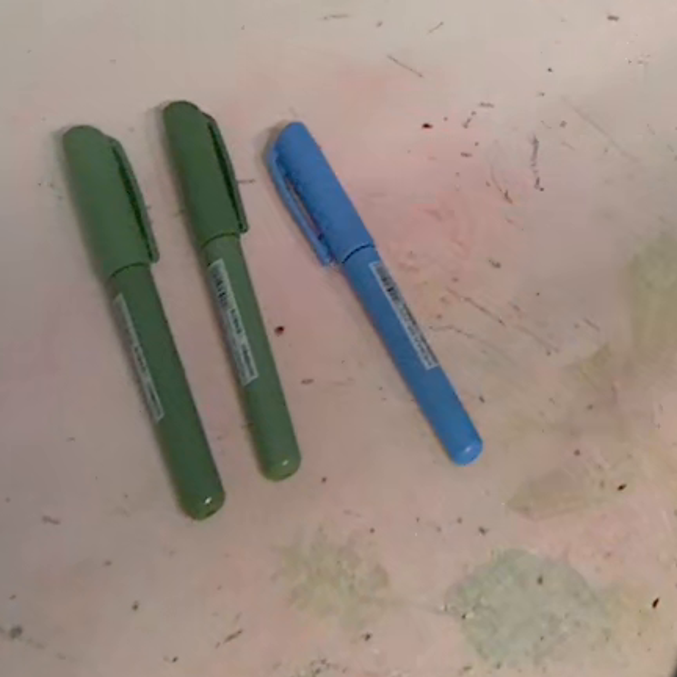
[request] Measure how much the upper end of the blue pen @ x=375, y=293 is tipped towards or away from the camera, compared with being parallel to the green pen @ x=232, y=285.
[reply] 4 deg towards the camera.
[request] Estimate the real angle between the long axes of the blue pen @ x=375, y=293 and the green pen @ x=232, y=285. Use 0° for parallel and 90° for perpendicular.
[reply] 12 deg.
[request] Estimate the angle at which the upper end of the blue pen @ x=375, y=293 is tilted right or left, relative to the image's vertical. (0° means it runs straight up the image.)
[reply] 32 deg left.
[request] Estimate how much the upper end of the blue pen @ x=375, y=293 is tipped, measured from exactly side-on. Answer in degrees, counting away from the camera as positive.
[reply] 24
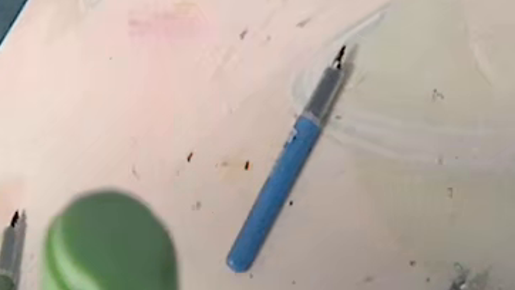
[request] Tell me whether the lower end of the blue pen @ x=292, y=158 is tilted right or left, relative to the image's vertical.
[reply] Left.
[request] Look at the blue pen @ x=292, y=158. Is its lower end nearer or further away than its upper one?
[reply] Nearer.
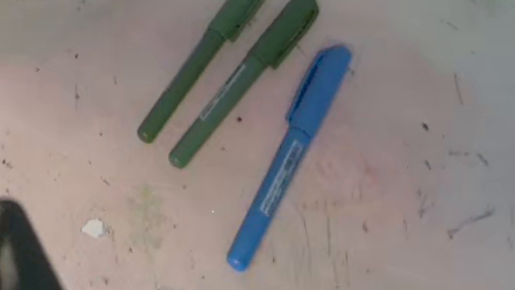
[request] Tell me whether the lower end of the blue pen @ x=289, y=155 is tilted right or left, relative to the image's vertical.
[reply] Left.
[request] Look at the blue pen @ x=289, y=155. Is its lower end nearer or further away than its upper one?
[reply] Nearer.
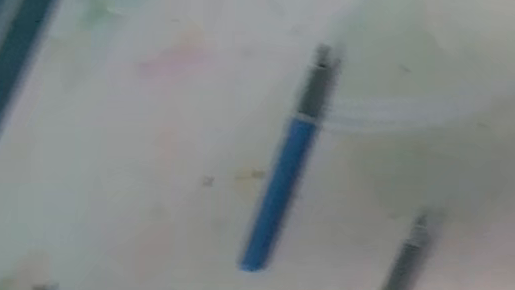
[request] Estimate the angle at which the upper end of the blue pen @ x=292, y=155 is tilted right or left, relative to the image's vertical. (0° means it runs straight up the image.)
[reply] 20 deg right.
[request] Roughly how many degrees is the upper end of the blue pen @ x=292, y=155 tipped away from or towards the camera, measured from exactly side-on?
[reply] 8 deg away from the camera.
